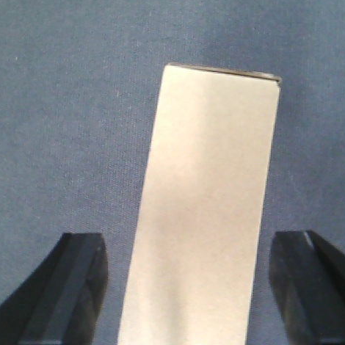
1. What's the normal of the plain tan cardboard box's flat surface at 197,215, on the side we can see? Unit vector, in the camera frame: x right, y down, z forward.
(-0.05, -0.07, -1.00)
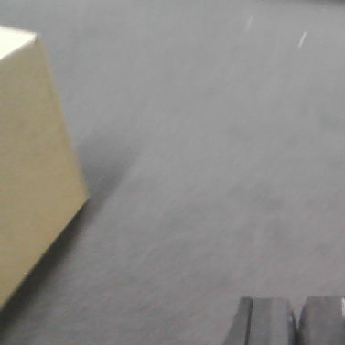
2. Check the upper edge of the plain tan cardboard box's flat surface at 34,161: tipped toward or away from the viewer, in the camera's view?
Toward
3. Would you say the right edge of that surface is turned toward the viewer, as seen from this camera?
No
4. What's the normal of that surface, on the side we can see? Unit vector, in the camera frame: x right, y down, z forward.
(0.93, 0.15, -0.34)
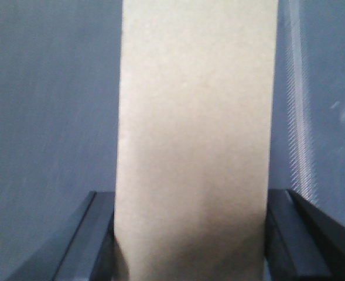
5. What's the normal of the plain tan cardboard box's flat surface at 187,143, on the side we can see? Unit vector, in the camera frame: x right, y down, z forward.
(-0.05, 0.07, -1.00)
